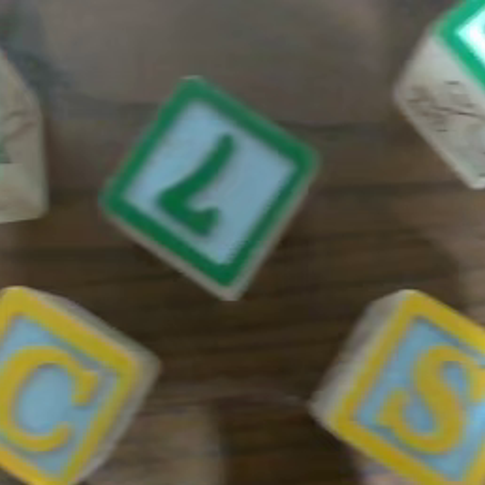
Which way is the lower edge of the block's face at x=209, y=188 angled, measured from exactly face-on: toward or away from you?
Toward me

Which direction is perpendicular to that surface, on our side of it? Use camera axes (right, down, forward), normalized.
x=0.01, y=-0.17, z=-0.99

